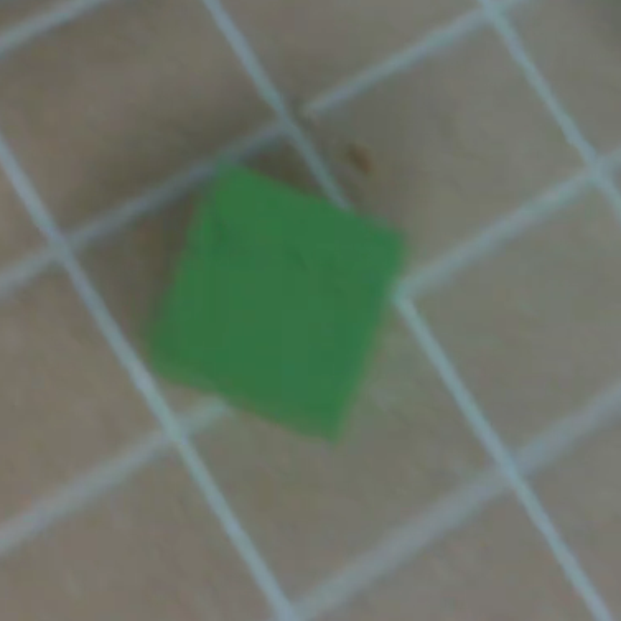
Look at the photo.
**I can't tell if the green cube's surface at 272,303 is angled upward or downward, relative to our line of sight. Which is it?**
Upward

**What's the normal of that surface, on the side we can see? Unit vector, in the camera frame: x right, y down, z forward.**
(0.00, -0.21, -0.98)

